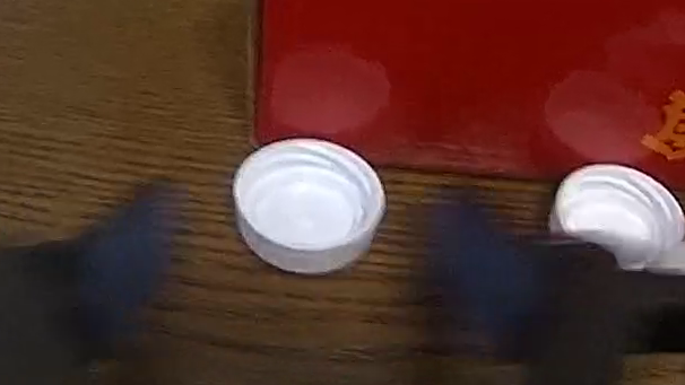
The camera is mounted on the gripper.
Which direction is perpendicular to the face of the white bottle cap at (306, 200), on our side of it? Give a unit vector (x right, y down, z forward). x=0.11, y=-0.58, z=-0.81
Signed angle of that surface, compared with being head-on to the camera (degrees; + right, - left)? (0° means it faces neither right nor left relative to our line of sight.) 6
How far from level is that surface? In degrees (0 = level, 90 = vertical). 6°
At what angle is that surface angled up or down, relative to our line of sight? 35° up
